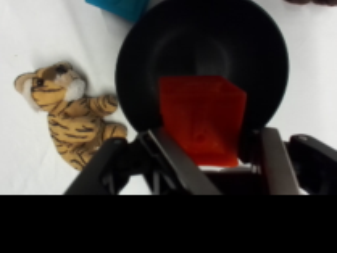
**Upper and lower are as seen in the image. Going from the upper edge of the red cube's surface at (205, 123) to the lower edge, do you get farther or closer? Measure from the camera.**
farther

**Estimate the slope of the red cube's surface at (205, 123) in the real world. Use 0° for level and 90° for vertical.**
3 degrees

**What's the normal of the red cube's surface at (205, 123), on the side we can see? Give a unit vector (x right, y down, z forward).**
[-0.02, 0.40, -0.92]

